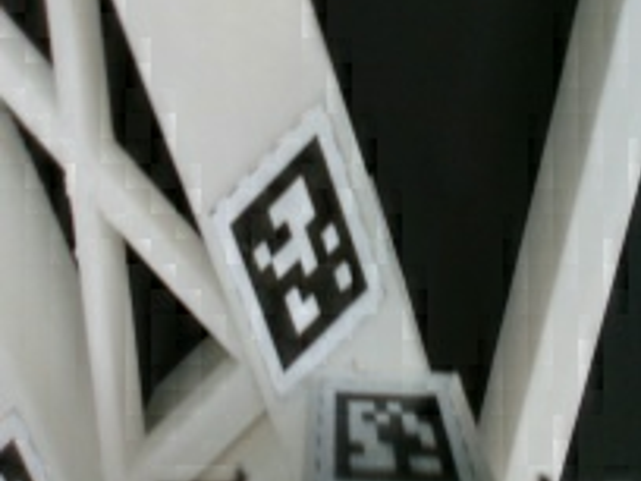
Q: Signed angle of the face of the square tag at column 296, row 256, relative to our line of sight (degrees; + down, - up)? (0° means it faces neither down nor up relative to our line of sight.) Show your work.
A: Normal (right, down, forward): x=-0.04, y=0.24, z=-0.97
Result: 15
